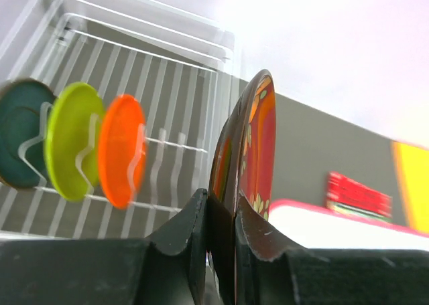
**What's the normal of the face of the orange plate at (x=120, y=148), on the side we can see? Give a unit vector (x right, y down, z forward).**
(0.99, 0.04, -0.11)

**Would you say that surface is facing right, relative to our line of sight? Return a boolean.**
true

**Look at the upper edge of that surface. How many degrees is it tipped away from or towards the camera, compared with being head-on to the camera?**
4 deg towards the camera

